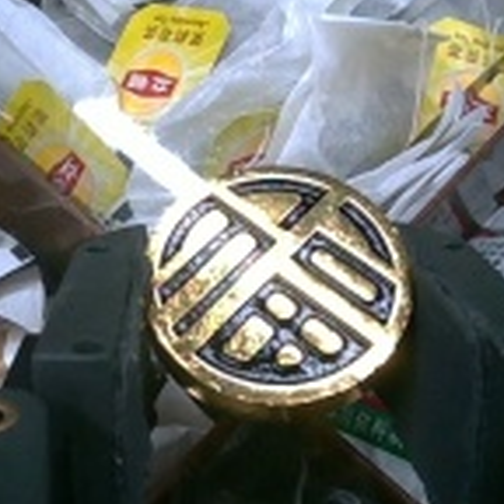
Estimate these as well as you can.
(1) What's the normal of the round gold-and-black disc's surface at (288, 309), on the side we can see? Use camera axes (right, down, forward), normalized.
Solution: [-0.04, -0.49, -0.87]
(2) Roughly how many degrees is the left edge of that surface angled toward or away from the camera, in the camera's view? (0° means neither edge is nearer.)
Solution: 0°.
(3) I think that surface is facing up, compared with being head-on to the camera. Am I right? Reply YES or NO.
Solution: YES
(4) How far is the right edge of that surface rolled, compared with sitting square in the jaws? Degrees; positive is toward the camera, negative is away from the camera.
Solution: 6
